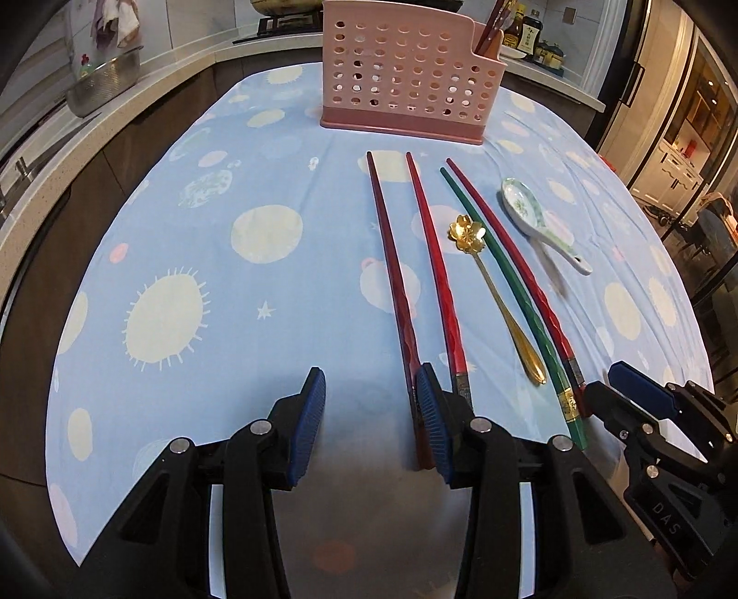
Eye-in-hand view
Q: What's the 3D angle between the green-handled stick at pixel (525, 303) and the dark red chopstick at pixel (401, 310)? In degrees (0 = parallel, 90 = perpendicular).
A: 8 degrees
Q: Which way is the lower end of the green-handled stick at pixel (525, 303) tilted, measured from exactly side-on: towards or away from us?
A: Towards us
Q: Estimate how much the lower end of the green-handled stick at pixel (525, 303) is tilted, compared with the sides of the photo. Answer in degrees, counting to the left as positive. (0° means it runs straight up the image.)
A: -26
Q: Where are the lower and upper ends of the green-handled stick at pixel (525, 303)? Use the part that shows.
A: (581, 450) and (441, 167)
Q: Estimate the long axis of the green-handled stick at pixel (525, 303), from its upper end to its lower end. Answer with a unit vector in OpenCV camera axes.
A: [0.23, 0.84, -0.49]
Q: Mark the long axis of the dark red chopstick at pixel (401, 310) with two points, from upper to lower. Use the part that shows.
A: (369, 151) and (425, 469)
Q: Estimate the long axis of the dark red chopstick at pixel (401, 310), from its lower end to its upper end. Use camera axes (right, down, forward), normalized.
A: [-0.10, -0.86, 0.50]
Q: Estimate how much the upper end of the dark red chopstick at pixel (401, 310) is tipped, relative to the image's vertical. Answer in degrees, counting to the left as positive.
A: 10
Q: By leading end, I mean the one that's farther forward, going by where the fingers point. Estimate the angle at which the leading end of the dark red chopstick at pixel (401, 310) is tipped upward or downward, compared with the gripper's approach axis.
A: Upward by 44 degrees
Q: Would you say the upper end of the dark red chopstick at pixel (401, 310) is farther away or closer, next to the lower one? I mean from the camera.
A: Farther away
